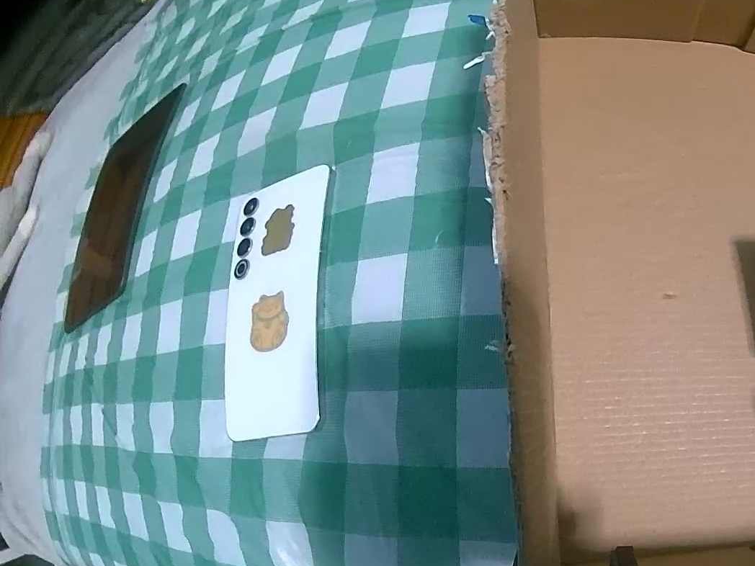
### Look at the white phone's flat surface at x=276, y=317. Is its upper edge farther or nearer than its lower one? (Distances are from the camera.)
Farther.

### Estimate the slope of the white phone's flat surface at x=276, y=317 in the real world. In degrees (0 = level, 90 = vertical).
1 degree.

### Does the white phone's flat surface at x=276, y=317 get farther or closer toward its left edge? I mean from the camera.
Farther.

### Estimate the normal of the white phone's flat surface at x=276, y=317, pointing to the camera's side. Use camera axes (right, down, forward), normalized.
x=-0.44, y=-0.29, z=-0.85

